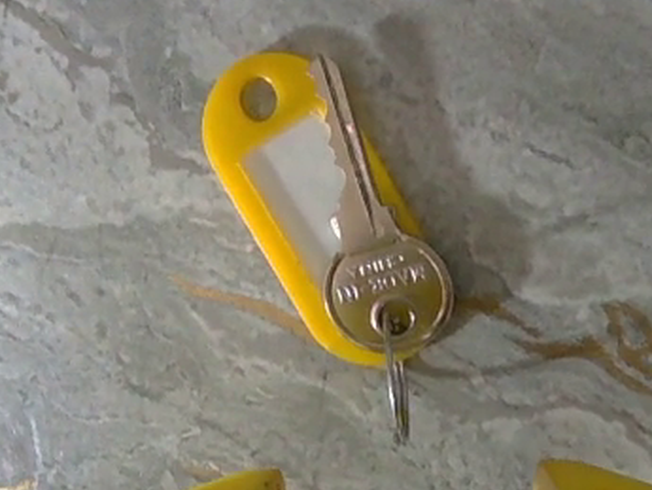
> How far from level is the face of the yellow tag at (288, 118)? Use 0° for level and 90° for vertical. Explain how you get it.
Normal (right, down, forward): [-0.20, 0.25, -0.95]
Up: [-0.34, 0.21, -0.92]
Result: 9 deg.
